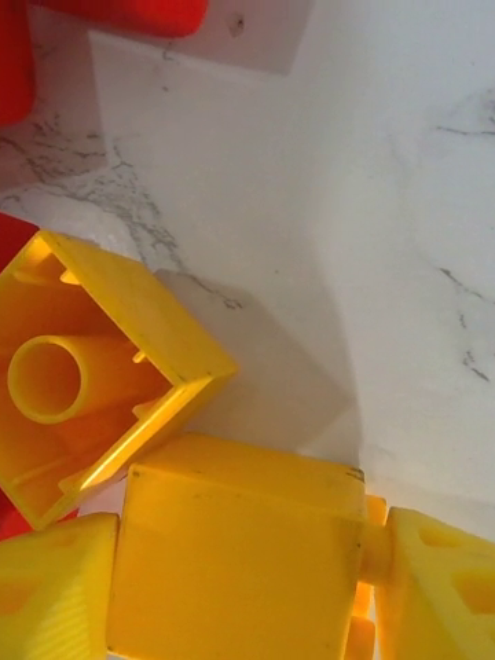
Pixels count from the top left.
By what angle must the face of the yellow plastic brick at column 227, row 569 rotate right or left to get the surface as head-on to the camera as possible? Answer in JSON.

{"turn": "right", "degrees": 11}

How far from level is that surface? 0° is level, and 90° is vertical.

5°

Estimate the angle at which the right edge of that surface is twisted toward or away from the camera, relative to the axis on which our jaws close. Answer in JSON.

{"direction": "toward", "degrees": 8}

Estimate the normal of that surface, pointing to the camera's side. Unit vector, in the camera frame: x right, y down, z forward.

x=-0.14, y=-0.08, z=-0.99

